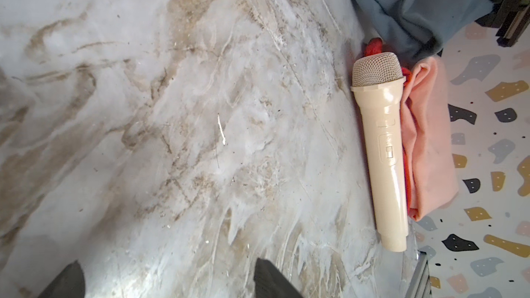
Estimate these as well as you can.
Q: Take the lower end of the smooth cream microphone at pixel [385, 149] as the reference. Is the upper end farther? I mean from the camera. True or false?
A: False.
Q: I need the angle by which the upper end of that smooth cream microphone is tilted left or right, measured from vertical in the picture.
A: 6° left.
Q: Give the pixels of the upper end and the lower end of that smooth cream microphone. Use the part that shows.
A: [375, 54] and [395, 251]
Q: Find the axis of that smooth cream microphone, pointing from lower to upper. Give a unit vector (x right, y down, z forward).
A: (-0.17, -0.94, -0.30)
